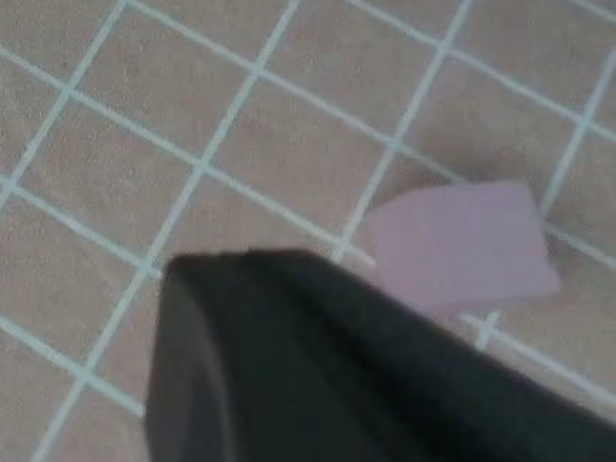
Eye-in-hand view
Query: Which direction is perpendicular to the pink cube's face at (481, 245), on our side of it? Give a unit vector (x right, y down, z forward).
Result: x=0.33, y=-0.23, z=-0.91
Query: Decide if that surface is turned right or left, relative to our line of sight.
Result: Right
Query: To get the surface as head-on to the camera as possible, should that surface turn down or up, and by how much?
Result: Turn it down by 15 degrees
